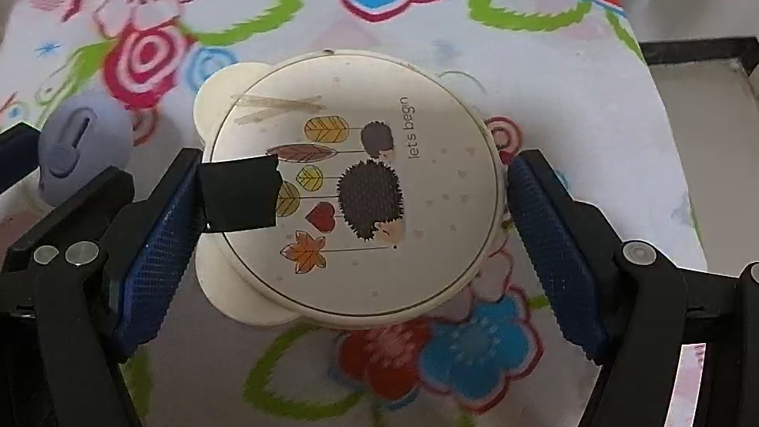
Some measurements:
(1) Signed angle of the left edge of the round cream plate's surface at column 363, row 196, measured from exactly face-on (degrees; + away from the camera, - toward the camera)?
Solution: -7
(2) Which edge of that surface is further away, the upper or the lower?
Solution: The upper edge.
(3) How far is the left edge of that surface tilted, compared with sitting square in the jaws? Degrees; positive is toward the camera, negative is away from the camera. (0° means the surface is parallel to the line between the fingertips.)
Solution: 6
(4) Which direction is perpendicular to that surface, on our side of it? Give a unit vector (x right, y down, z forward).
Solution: (0.14, -0.31, -0.94)
